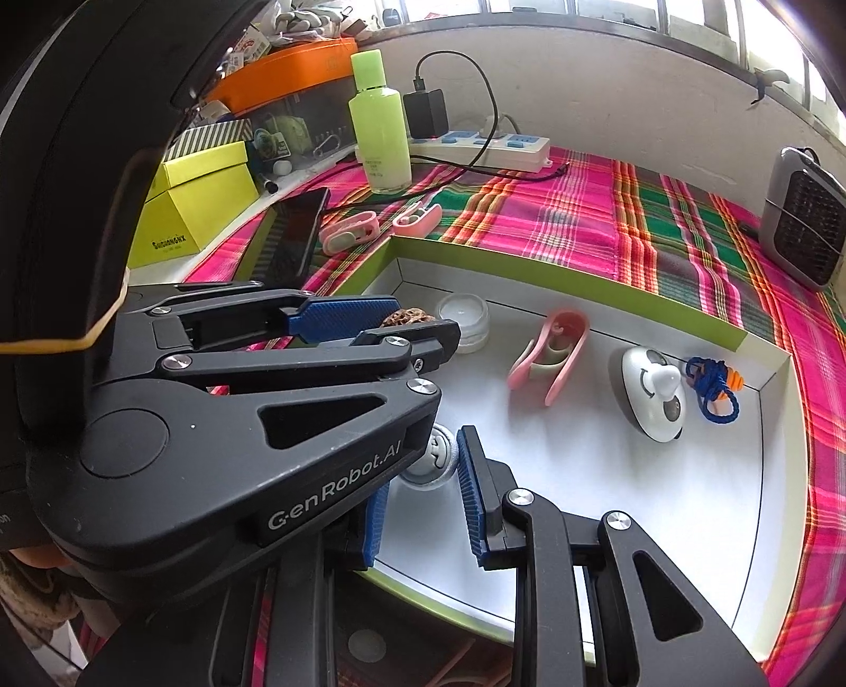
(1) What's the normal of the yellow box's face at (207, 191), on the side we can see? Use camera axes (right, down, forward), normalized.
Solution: x=0.96, y=0.13, z=-0.24
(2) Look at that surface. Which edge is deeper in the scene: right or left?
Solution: right
